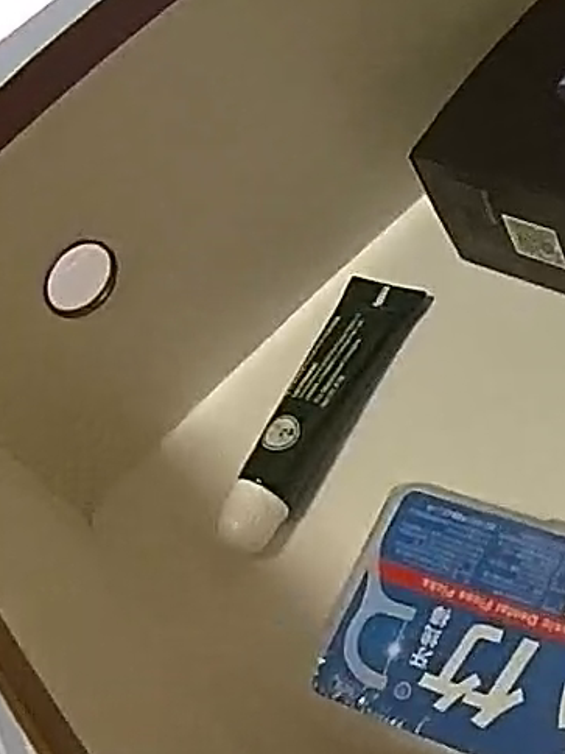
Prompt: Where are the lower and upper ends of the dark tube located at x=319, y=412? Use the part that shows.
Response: x=243, y=552 and x=401, y=275

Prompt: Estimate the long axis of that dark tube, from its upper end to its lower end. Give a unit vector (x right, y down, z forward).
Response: x=-0.47, y=0.77, z=-0.43

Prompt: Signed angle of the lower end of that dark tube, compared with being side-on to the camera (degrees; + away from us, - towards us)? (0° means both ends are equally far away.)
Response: -26

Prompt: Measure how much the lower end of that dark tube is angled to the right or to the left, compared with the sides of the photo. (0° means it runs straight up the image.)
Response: 30° to the left

